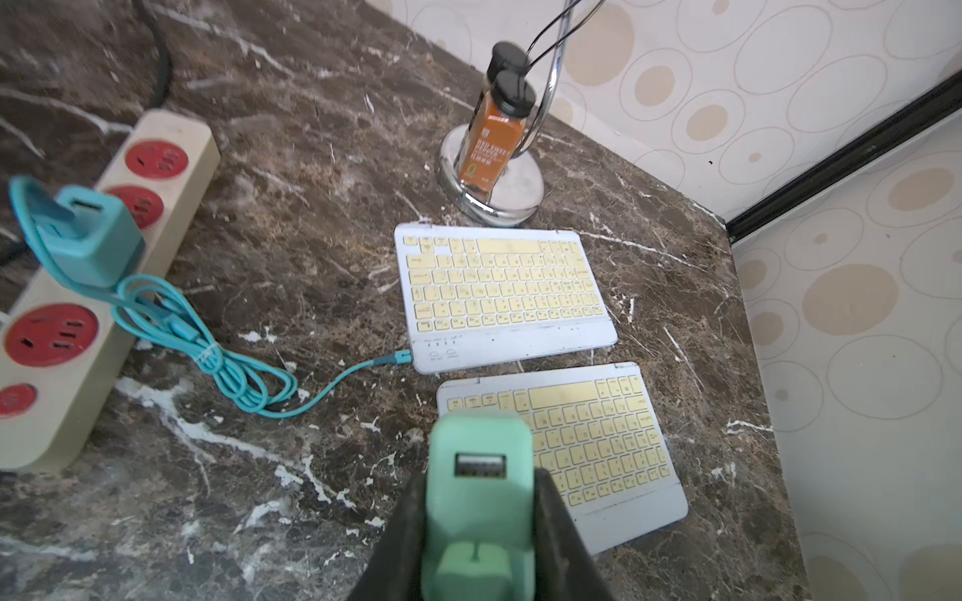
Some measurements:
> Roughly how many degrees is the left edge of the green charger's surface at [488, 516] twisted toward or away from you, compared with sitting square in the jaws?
1° toward.
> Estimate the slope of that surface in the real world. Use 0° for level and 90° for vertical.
27°.
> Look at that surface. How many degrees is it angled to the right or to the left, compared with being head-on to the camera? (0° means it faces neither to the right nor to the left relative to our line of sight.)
2° right.
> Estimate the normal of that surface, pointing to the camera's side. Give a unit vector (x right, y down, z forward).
[0.01, -0.21, -0.98]
